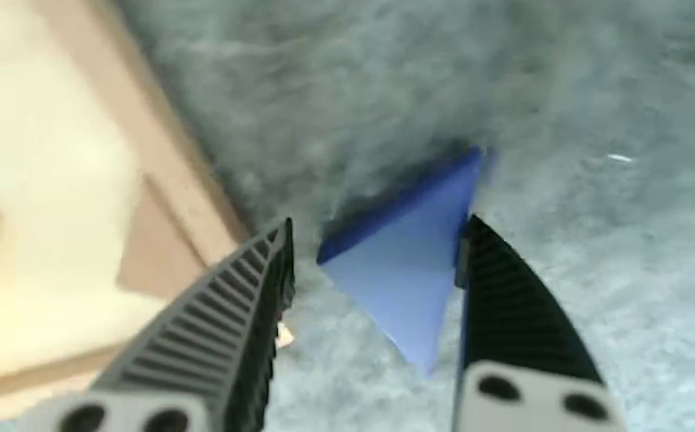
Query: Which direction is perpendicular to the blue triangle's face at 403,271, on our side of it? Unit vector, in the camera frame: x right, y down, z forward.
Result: x=0.04, y=0.50, z=-0.86
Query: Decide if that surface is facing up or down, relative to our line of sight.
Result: Down.
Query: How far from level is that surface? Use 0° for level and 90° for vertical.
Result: 3 degrees.
